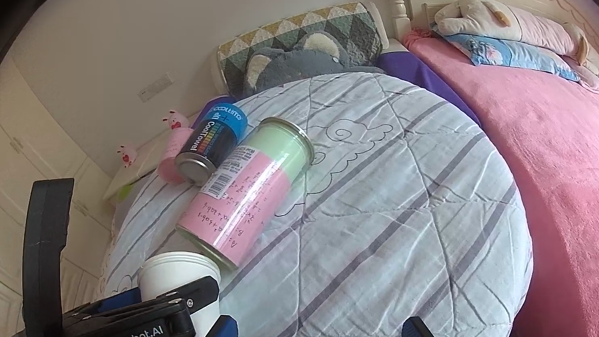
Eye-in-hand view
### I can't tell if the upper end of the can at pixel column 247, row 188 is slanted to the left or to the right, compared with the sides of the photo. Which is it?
to the right

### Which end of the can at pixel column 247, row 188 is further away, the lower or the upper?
the upper end

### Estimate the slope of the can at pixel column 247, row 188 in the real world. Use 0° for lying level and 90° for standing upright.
0°

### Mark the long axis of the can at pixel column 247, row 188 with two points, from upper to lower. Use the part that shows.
column 299, row 127 and column 201, row 253

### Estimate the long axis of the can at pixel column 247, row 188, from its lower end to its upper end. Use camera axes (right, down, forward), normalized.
(0.51, -0.68, 0.53)

